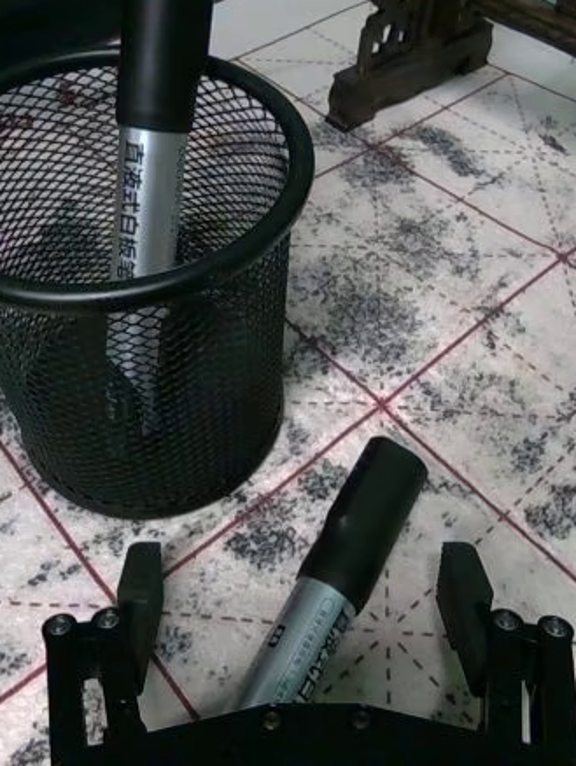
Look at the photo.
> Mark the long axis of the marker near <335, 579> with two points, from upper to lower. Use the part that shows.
<403, 447> and <260, 724>
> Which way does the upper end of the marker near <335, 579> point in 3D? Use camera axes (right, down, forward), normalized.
(0.48, -0.73, 0.48)
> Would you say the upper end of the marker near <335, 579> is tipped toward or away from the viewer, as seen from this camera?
away from the viewer
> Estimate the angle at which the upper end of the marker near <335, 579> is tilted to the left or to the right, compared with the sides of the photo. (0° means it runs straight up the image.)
27 degrees to the right
